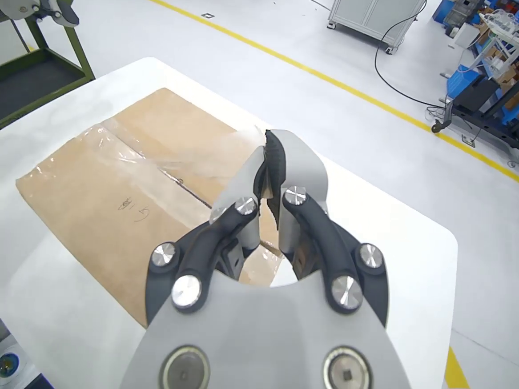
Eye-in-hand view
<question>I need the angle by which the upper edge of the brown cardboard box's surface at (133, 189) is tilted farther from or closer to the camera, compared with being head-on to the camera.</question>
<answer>28° farther from the camera</answer>
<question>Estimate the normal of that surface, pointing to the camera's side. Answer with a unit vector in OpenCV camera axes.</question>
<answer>(0.13, -0.41, -0.90)</answer>
